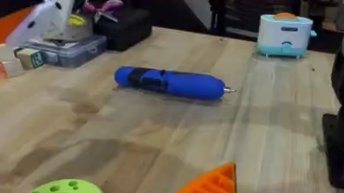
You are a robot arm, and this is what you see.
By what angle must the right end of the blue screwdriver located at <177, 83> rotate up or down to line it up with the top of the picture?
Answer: turn it 8° up
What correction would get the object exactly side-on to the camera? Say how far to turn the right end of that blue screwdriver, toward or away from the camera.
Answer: turn it 16° away from the camera
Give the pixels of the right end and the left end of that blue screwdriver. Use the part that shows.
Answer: <235, 92> and <114, 74>
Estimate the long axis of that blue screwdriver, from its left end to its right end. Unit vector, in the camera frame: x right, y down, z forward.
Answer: (0.95, 0.12, -0.28)
